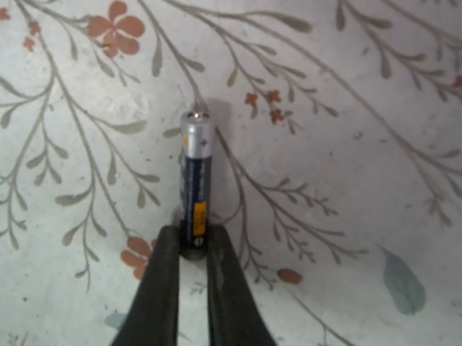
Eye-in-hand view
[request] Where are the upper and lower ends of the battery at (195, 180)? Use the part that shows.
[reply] (199, 111) and (190, 258)
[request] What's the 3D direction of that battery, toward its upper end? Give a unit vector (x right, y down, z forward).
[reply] x=0.10, y=-0.87, z=-0.49
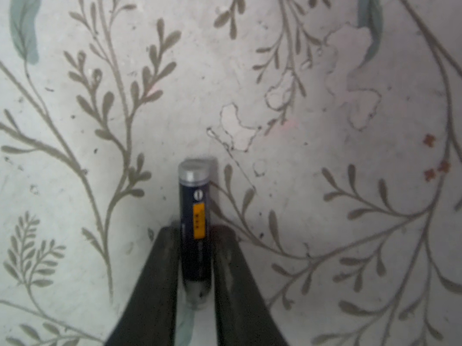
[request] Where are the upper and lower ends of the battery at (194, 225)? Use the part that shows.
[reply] (192, 158) and (197, 305)
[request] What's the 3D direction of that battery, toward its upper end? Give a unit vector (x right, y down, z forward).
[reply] x=0.00, y=-0.91, z=-0.42
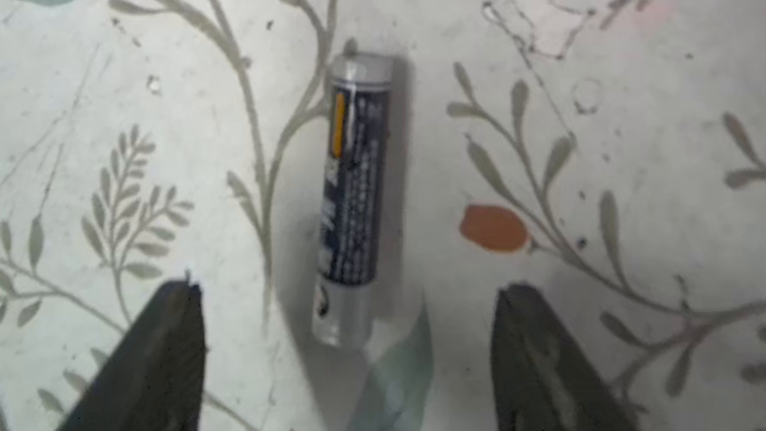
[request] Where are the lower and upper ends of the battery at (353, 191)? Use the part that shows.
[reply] (338, 347) and (365, 54)
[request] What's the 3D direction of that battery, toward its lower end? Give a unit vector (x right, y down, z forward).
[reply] x=-0.11, y=0.91, z=0.40
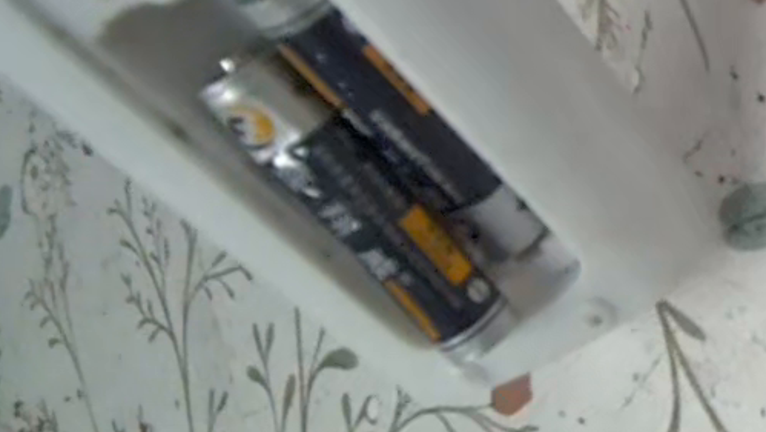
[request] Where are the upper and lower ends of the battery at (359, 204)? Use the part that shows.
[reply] (219, 63) and (484, 330)
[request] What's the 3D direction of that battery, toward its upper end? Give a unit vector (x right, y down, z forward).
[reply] x=-0.61, y=-0.69, z=-0.39
